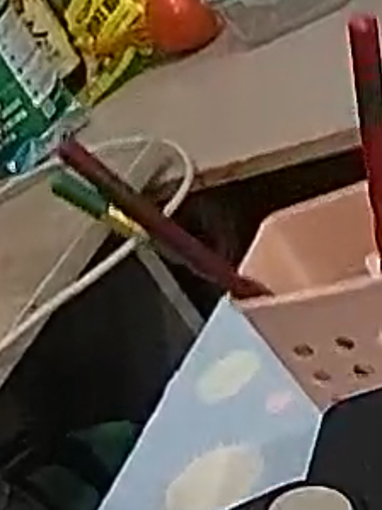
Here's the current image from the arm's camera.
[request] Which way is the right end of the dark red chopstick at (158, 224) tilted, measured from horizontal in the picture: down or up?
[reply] down
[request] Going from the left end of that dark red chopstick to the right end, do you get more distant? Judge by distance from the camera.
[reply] yes
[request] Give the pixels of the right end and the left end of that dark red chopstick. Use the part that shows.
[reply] (257, 304) and (61, 141)
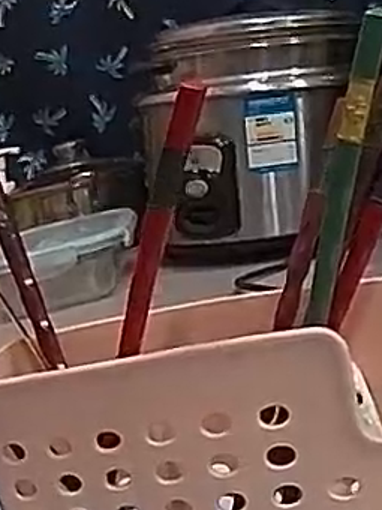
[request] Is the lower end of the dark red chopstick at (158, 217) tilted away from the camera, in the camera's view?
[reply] yes
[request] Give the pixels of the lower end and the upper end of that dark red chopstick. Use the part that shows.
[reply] (128, 358) and (195, 79)
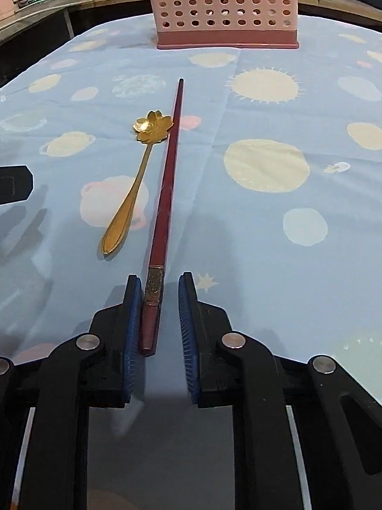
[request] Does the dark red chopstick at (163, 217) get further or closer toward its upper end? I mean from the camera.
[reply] further
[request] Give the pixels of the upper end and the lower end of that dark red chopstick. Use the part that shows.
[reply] (181, 78) and (144, 356)
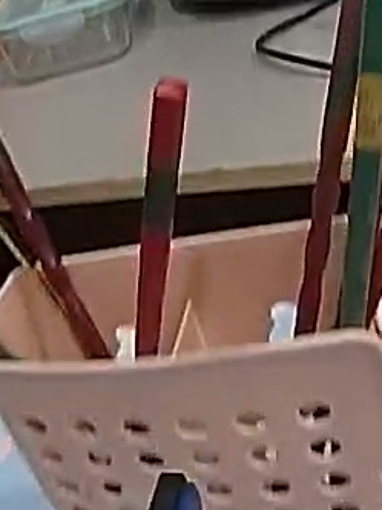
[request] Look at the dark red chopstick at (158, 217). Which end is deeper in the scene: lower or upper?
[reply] lower
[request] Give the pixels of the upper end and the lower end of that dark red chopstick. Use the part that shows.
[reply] (171, 78) and (146, 357)
